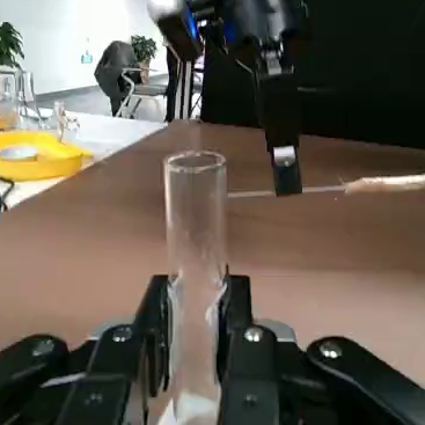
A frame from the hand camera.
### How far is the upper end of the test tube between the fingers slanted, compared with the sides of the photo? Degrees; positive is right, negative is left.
1

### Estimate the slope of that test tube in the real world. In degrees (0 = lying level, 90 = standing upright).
83°

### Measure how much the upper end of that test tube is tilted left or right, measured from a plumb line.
3° left

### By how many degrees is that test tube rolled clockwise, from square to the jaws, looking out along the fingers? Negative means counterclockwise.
2

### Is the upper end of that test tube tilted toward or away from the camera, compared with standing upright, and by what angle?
6° away from the camera

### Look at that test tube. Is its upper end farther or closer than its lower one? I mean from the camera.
closer

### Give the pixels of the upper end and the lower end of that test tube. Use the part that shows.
column 197, row 152 and column 192, row 424

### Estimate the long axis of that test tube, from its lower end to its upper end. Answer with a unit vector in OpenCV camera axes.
x=0.02, y=-0.96, z=-0.27

